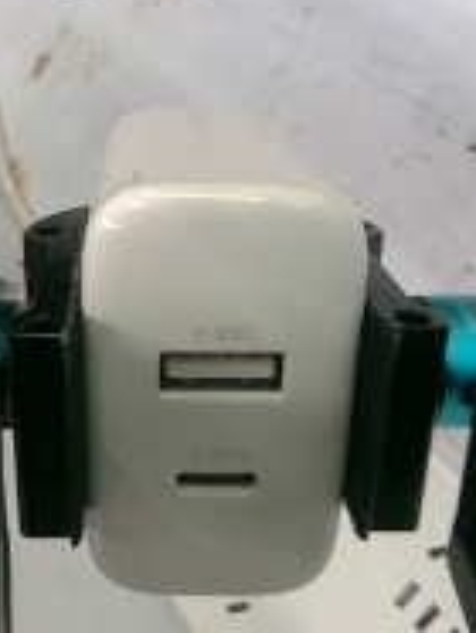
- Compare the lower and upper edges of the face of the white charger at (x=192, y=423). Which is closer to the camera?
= the upper edge
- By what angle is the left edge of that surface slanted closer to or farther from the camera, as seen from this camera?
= 4° closer to the camera
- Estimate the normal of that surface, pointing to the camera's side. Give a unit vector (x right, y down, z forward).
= (0.13, 0.40, -0.91)
